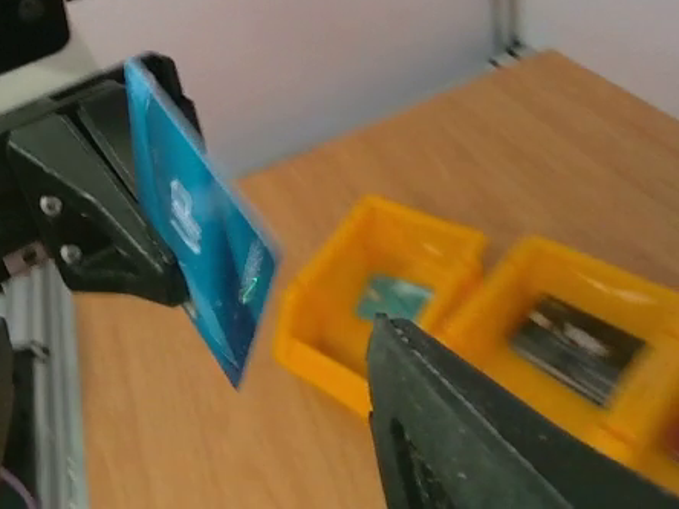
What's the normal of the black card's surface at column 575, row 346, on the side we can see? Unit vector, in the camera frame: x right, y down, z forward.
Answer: (-0.21, -0.58, -0.79)
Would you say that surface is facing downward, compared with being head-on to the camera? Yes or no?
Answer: no
